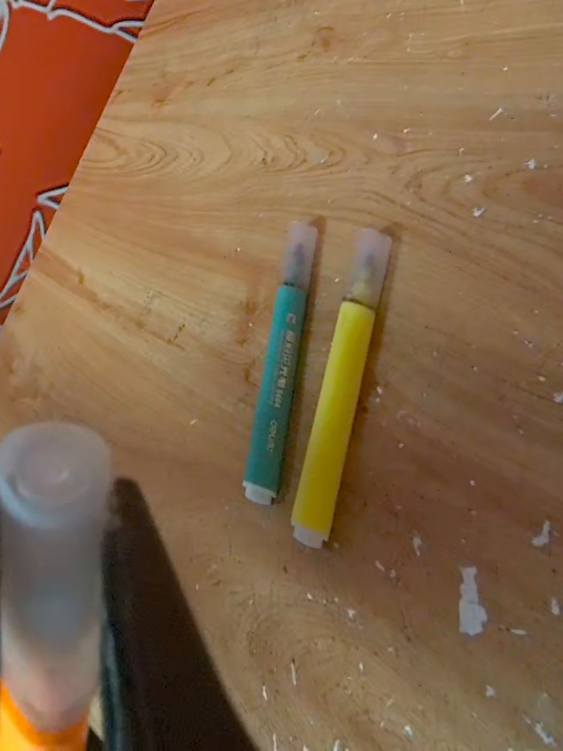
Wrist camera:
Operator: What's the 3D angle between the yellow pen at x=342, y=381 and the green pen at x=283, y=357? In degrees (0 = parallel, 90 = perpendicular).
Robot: 9 degrees
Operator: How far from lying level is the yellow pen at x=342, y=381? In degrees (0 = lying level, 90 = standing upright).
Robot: 0 degrees
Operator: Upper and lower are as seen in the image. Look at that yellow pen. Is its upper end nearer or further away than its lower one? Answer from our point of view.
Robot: Further away
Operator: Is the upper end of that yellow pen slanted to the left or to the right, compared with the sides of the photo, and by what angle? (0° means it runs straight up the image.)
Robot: 13 degrees right
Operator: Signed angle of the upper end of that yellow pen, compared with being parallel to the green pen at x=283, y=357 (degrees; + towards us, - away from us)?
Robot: 6
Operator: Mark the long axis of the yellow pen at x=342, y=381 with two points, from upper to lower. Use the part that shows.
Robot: x=377, y=230 and x=305, y=544
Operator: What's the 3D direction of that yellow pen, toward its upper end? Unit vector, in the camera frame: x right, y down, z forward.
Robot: (0.30, -0.94, 0.14)
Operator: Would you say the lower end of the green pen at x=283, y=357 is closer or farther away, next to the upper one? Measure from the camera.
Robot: Closer
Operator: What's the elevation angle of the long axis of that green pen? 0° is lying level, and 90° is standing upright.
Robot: 1 degree
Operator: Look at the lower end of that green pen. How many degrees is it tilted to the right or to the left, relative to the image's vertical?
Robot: 9 degrees left
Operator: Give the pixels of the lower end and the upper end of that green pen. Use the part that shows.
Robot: x=259, y=503 and x=304, y=222
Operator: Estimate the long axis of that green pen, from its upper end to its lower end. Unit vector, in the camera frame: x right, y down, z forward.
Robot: (-0.21, 0.95, -0.25)
